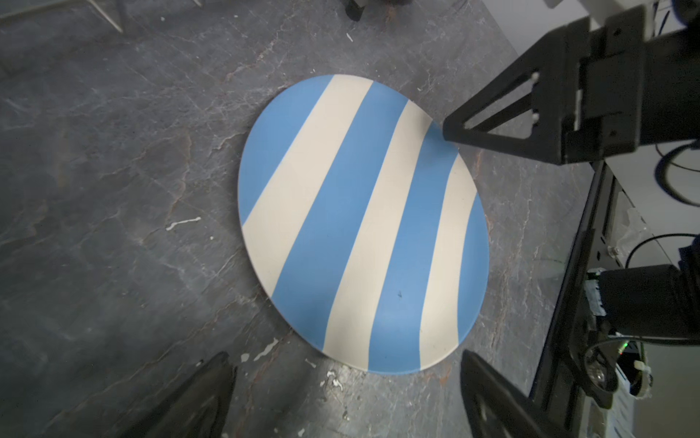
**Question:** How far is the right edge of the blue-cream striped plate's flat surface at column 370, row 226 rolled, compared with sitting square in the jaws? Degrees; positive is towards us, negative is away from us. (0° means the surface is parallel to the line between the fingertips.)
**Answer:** -24

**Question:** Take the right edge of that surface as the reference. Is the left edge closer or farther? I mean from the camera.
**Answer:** closer

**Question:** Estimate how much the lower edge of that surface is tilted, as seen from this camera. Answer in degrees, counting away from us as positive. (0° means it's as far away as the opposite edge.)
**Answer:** -20

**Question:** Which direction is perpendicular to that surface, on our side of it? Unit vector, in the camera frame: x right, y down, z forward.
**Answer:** [0.43, -0.32, -0.84]

